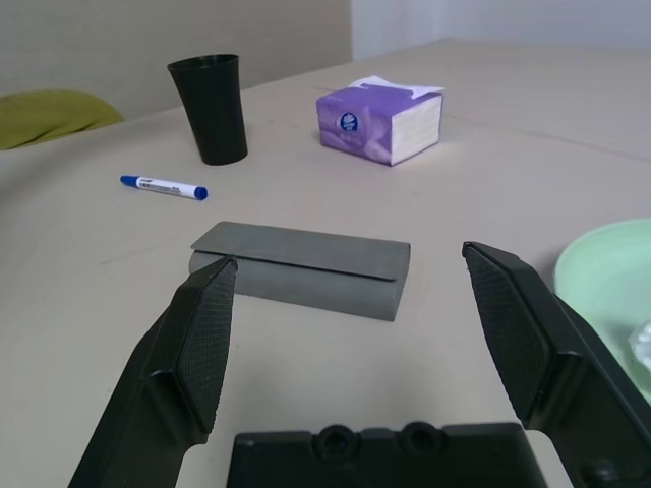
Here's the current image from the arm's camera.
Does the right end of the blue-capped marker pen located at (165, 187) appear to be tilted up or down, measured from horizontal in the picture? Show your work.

Ends: right (207, 195); left (120, 178)
Result: down

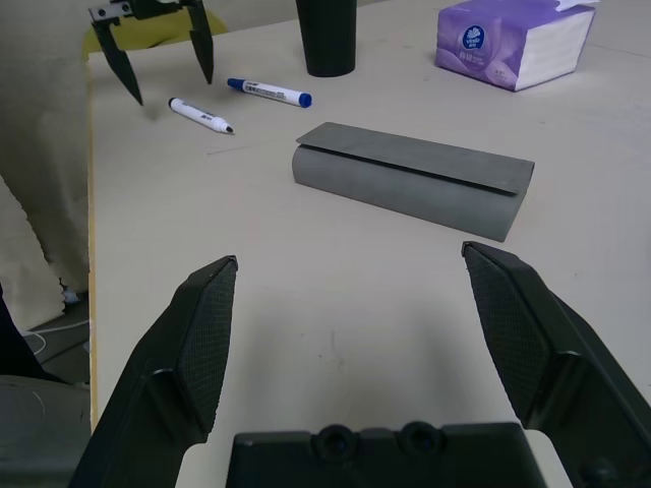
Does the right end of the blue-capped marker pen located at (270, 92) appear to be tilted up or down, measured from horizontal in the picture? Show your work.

Ends: right (311, 102); left (227, 81)
Result: down

